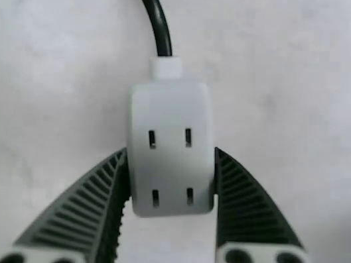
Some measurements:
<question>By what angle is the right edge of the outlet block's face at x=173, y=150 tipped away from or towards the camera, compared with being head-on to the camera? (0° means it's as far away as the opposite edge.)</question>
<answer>Away from the camera by 2 degrees</answer>
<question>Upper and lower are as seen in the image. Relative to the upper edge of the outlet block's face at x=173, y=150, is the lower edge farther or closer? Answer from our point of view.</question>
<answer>Farther</answer>
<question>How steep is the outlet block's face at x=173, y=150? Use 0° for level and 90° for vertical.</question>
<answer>27 degrees</answer>
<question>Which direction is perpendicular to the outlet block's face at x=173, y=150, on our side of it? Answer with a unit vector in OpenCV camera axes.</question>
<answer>[0.05, 0.21, -0.98]</answer>
